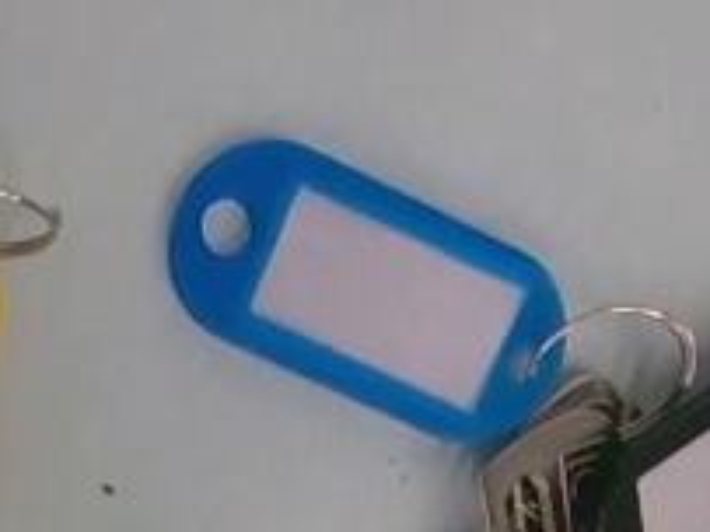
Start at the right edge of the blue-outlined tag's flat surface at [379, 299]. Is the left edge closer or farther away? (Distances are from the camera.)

closer

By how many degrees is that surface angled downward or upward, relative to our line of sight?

up by 5 deg

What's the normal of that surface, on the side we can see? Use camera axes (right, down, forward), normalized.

(0.40, -0.11, -0.91)

